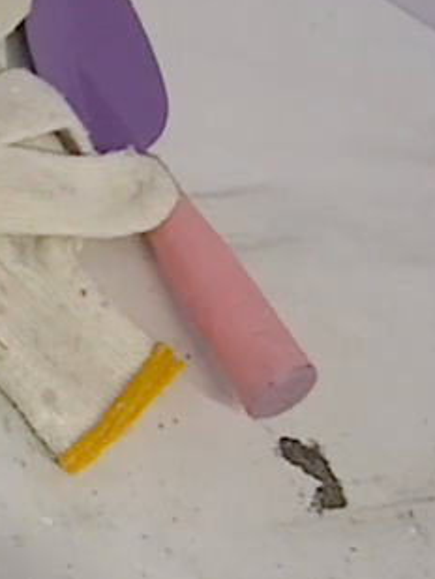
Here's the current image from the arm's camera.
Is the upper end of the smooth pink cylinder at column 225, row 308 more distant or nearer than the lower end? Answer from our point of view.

more distant

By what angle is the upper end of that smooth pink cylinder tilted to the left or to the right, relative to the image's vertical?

33 deg left

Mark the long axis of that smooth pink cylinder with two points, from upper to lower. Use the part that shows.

column 161, row 210 and column 290, row 407

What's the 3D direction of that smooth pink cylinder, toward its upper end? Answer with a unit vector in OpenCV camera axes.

x=-0.49, y=-0.73, z=0.48

